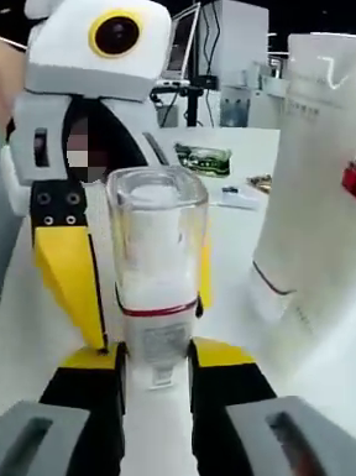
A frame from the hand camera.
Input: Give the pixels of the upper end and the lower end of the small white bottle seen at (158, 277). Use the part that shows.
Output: (159, 166) and (157, 387)
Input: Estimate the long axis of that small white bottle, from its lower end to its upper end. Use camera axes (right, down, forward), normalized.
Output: (0.04, -0.90, -0.43)
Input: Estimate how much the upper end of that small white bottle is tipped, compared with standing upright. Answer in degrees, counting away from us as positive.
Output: 10
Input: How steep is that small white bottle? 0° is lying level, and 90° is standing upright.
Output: 80 deg
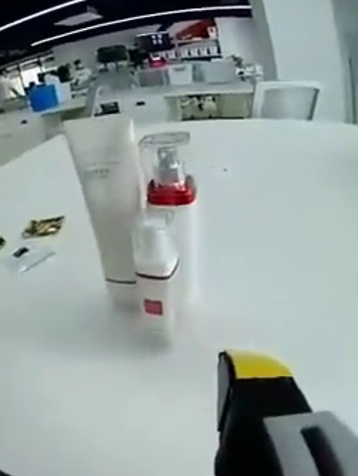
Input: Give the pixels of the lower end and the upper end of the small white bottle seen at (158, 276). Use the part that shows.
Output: (161, 337) and (153, 214)
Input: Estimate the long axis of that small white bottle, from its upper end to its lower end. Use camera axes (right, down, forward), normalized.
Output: (0.05, 0.91, 0.41)
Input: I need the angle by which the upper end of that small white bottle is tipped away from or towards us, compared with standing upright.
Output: Away from us by 8 deg
